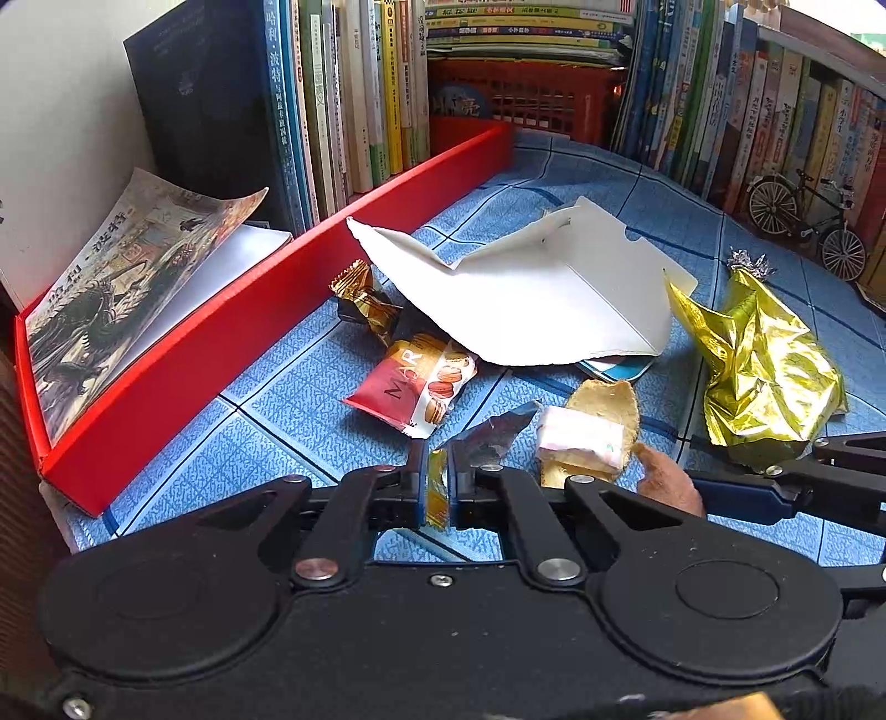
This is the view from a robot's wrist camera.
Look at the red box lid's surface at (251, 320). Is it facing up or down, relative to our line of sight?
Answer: down
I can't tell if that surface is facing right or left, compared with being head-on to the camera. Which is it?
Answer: right
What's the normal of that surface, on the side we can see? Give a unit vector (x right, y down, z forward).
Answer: (0.84, 0.34, -0.43)
